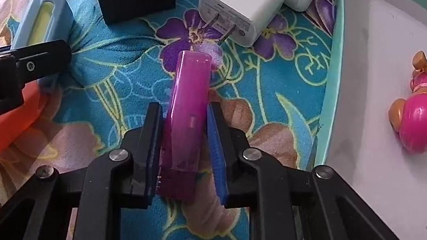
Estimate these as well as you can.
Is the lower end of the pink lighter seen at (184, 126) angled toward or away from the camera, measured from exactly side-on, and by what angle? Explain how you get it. Ends: lower (172, 199); upper (196, 51)
Axis, upper to lower (right, down, forward): x=-0.11, y=0.96, z=-0.24
Result: Toward by 13°.
